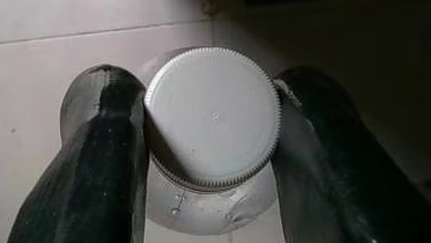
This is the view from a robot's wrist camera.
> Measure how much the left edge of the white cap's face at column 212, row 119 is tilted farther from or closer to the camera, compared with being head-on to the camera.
2° closer
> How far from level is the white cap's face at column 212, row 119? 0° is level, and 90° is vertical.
20°
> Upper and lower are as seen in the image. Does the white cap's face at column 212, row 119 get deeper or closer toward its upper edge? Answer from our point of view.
deeper
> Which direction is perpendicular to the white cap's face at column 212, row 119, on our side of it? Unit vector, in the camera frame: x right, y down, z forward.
x=0.05, y=-0.20, z=-0.98
